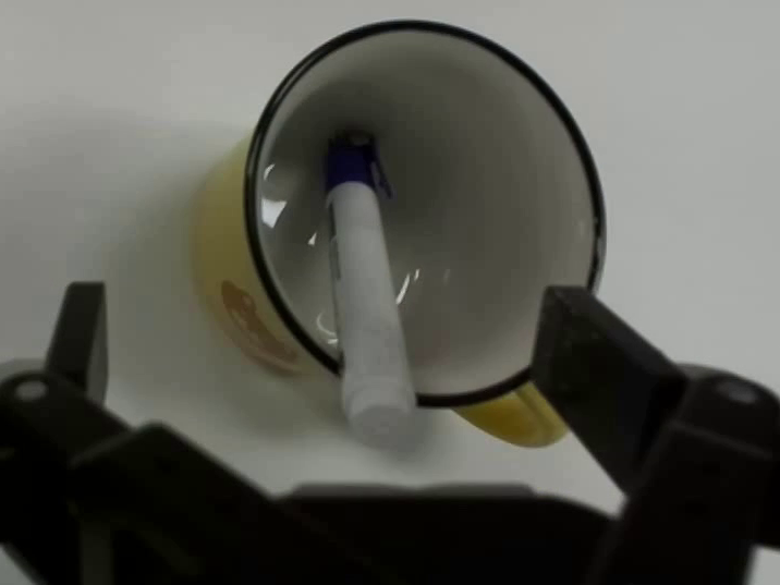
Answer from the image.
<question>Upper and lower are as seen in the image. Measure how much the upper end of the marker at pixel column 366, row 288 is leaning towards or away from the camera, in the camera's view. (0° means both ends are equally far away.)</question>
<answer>Away by 56°.</answer>
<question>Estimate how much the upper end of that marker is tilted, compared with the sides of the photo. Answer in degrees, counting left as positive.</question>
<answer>6</answer>
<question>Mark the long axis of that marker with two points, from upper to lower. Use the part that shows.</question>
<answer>column 349, row 136 and column 383, row 447</answer>
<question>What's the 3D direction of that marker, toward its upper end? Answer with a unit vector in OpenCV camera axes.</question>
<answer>[-0.08, -0.60, 0.79]</answer>
